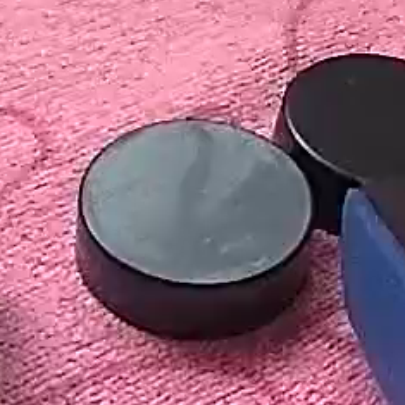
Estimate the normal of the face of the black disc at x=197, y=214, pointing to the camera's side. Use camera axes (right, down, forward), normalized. (0.06, -0.67, -0.74)
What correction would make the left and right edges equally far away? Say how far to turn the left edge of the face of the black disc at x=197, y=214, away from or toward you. turn it away from me by 4 degrees
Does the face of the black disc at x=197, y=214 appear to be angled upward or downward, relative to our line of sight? up
